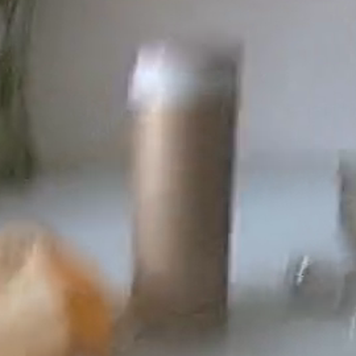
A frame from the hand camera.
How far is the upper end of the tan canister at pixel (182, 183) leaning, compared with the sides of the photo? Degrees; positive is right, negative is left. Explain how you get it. Ends: upper (185, 42); lower (183, 325)
Result: 1
